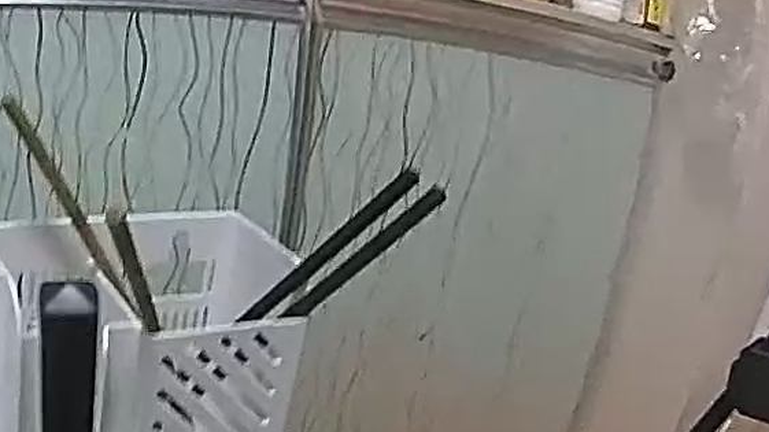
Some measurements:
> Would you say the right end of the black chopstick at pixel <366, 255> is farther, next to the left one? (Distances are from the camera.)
no
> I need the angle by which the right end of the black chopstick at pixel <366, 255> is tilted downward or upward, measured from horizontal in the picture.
up by 39°
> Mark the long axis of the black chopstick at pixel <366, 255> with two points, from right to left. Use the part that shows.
<444, 190> and <287, 319>
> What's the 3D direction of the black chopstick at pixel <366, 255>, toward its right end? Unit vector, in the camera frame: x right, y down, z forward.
x=0.75, y=-0.62, z=-0.23
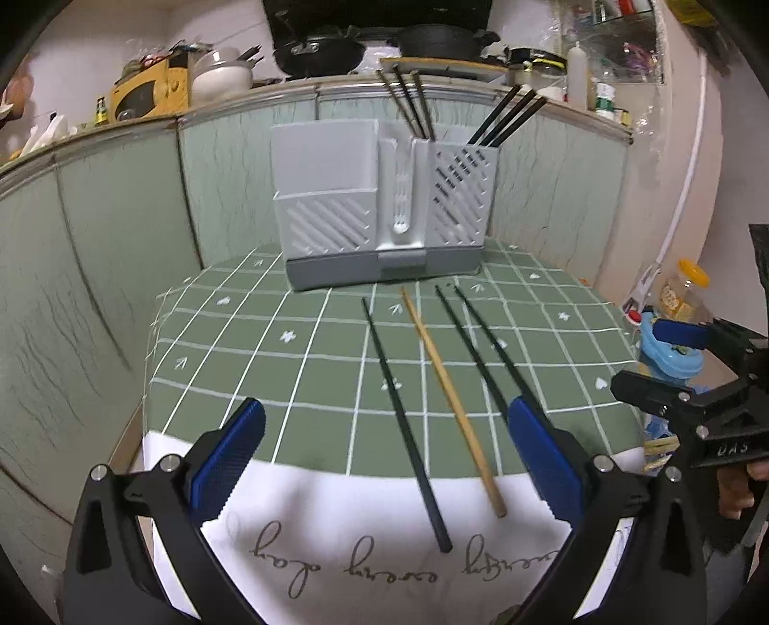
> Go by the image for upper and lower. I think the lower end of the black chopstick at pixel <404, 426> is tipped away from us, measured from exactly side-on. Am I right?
no
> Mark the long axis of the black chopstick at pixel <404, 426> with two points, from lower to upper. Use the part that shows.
<447, 552> and <362, 297>
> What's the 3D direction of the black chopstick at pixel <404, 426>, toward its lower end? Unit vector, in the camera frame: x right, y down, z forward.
x=0.23, y=0.58, z=-0.78
